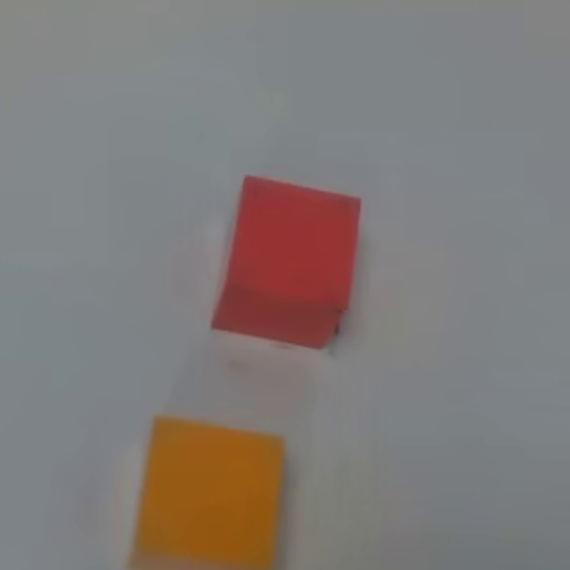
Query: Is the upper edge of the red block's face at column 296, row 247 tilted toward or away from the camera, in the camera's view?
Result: away from the camera
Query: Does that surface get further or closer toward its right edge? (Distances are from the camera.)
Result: further
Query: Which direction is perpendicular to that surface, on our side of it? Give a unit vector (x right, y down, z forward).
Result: x=0.21, y=-0.42, z=-0.88
